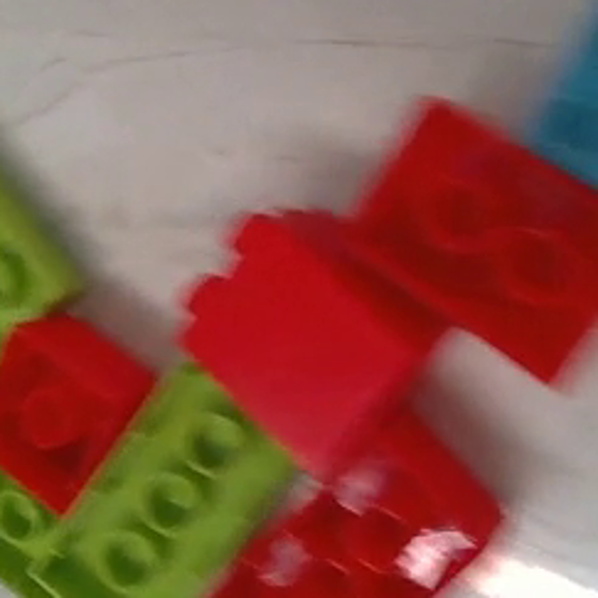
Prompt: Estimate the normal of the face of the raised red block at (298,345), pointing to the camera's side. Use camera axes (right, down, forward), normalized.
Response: (-0.39, 0.12, -0.91)

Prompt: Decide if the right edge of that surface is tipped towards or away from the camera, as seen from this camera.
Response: towards the camera

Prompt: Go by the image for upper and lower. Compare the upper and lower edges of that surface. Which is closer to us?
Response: the upper edge

